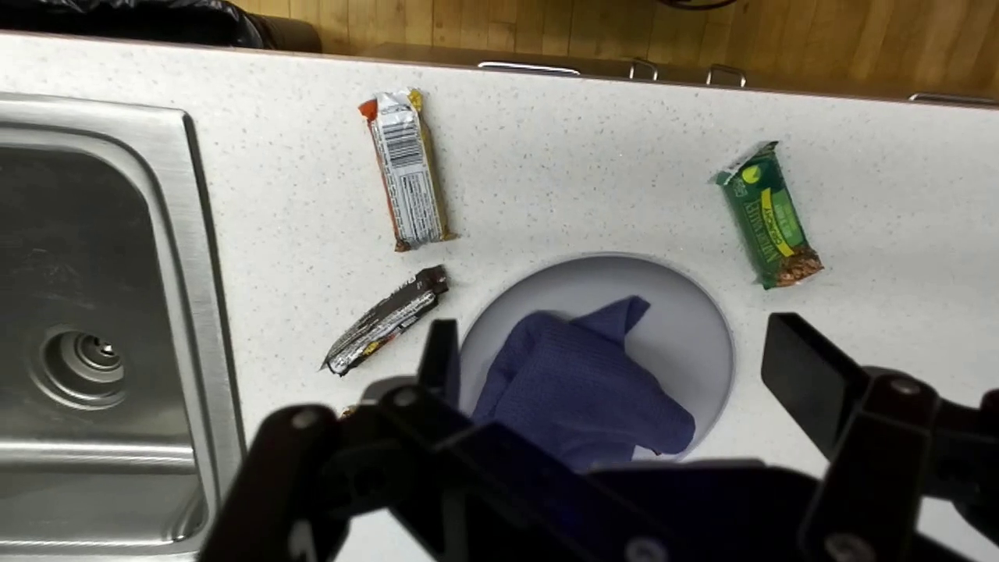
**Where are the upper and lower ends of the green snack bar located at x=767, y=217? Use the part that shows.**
x=744, y=150 and x=790, y=284

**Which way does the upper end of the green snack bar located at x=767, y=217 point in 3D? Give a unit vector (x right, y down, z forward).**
x=-0.48, y=-0.78, z=-0.41

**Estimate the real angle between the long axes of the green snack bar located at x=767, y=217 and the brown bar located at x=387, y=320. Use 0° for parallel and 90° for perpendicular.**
79°

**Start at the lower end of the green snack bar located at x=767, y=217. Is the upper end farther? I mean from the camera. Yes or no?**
no

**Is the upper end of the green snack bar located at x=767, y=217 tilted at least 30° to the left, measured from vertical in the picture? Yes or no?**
no

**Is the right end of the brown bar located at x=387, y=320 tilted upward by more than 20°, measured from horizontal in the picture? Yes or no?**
yes

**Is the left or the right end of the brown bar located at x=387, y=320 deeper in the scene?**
left

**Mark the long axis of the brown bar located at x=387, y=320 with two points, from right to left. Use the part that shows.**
x=447, y=271 and x=324, y=372

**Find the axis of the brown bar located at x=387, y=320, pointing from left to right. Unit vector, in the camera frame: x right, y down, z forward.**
x=0.76, y=-0.61, z=-0.22

